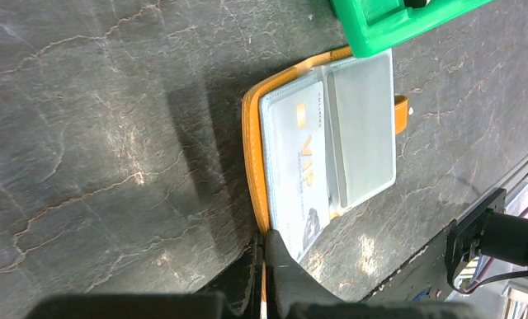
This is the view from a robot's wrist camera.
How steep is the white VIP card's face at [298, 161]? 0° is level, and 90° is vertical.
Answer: 15 degrees.
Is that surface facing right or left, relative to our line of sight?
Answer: Right.
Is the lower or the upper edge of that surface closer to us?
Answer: Upper.
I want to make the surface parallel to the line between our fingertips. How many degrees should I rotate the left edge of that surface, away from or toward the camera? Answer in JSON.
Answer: {"turn": "away", "degrees": 56}
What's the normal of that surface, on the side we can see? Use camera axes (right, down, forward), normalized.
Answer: (0.82, 0.10, -0.56)
